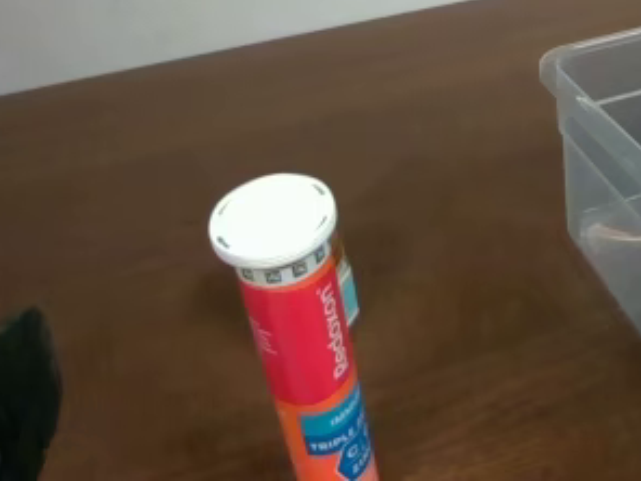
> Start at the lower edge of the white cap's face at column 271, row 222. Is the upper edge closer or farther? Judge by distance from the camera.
Farther
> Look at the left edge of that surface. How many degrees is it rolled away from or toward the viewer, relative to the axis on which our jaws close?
9° away
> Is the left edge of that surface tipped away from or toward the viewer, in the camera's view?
Away
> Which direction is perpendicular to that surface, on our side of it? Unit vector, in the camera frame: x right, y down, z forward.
[-0.21, -0.68, -0.70]
